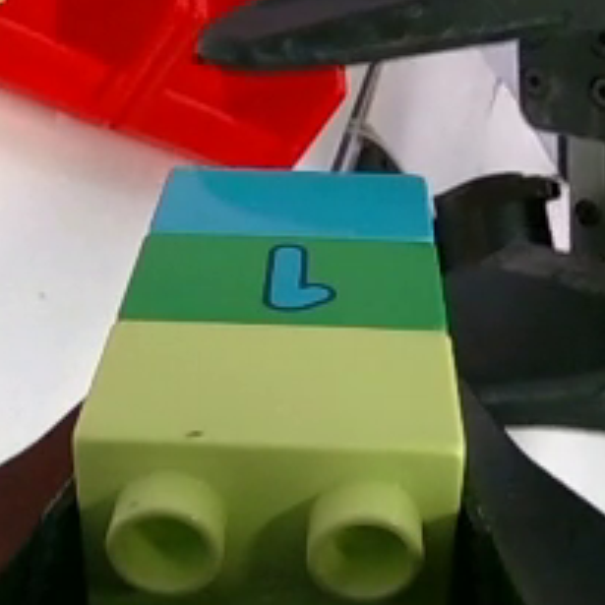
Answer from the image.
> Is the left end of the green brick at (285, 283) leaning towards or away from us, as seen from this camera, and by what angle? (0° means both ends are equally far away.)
Away from us by 6 deg
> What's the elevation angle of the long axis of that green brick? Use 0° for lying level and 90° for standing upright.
56 deg
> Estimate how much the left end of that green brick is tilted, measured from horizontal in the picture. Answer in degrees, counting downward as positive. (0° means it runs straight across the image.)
-3
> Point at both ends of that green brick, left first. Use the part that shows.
(123, 275) and (445, 290)
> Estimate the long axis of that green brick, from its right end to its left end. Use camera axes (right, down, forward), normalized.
[-0.99, -0.05, 0.09]
